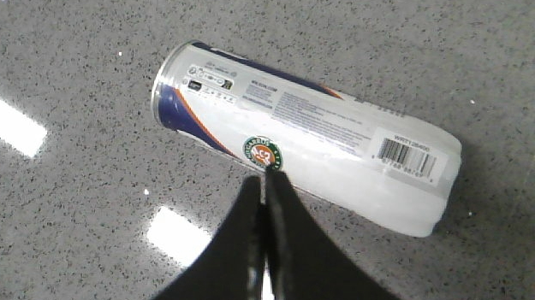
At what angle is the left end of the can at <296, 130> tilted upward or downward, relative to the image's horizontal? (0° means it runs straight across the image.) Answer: Upward by 24°.
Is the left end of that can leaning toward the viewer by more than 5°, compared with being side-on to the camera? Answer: No.
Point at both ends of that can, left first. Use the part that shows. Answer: <159, 69> and <448, 198>
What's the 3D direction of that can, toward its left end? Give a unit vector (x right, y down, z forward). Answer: (-0.87, -0.41, 0.28)
